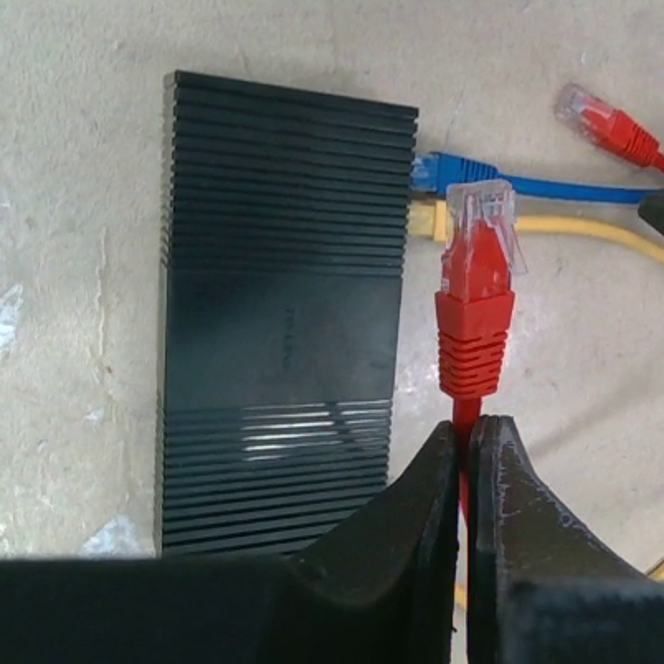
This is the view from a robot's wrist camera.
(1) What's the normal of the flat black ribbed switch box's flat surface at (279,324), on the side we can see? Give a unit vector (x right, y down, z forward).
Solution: (0.28, 0.22, -0.93)
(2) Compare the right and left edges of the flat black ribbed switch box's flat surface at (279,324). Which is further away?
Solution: Right.
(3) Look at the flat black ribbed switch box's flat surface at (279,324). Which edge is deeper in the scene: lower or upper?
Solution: Lower.
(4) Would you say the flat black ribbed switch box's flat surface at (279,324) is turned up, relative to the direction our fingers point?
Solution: Yep.
